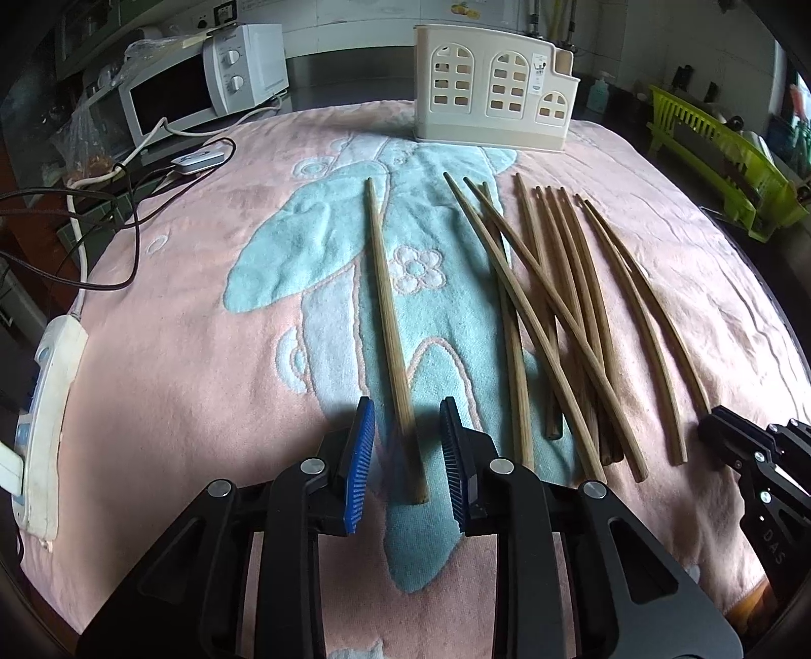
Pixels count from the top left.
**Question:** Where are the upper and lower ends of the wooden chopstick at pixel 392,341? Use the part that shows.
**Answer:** 368,178 and 420,503

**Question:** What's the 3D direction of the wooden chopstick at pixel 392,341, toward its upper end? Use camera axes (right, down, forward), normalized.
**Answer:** x=-0.16, y=-0.81, z=0.57

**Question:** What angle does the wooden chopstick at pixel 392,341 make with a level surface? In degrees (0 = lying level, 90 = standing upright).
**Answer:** 1°.

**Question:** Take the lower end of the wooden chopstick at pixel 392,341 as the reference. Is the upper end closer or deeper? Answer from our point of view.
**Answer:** Deeper.

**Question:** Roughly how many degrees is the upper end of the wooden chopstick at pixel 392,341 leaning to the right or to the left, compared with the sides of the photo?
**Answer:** 9° left.

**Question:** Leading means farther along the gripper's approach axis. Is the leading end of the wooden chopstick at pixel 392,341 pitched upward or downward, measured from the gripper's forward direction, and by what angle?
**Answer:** 39° up.

